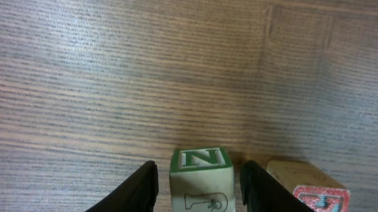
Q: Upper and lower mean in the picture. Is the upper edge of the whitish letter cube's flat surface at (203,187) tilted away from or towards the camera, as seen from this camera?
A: towards
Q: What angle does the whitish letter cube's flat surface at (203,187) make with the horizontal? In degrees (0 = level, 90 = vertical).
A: 1 deg
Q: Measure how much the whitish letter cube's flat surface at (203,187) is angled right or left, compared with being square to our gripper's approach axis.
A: right by 5 deg
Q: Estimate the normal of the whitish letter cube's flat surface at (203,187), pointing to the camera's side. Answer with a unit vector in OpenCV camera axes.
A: x=0.02, y=0.12, z=-0.99
